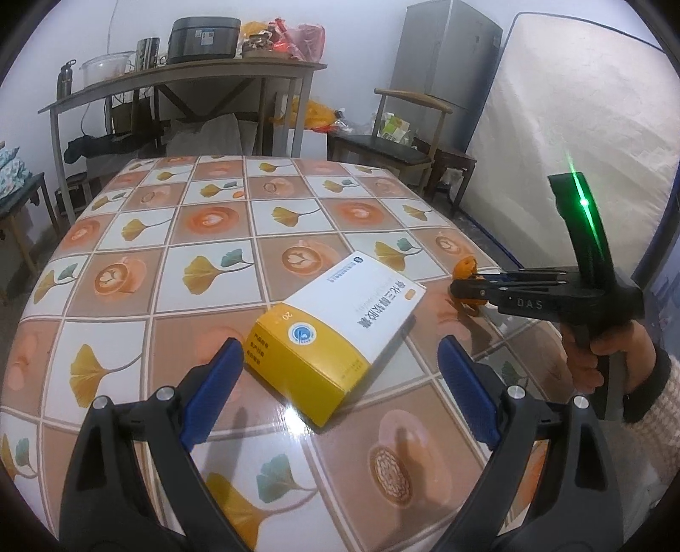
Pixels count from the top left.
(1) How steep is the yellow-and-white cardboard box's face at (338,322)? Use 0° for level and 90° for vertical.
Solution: 0°
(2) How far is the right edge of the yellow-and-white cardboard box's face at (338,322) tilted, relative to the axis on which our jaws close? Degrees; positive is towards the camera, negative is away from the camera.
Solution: -10
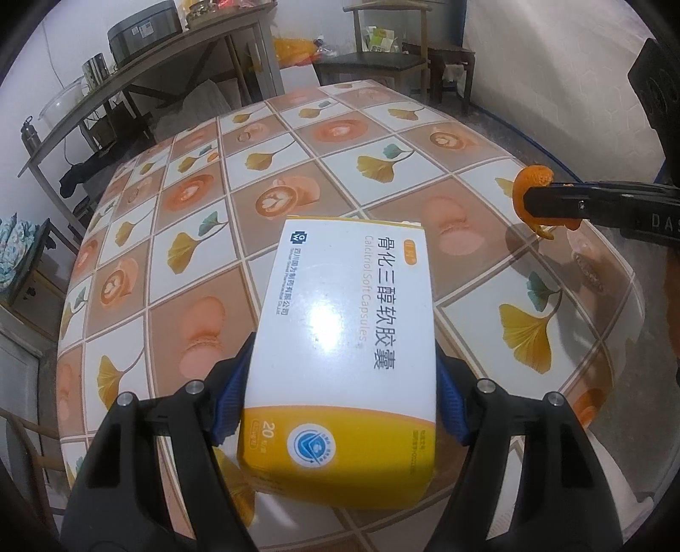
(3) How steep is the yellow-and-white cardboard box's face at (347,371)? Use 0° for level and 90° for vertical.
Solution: 6°
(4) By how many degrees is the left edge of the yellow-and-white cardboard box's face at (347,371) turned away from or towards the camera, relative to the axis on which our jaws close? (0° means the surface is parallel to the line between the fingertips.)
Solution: away by 2°
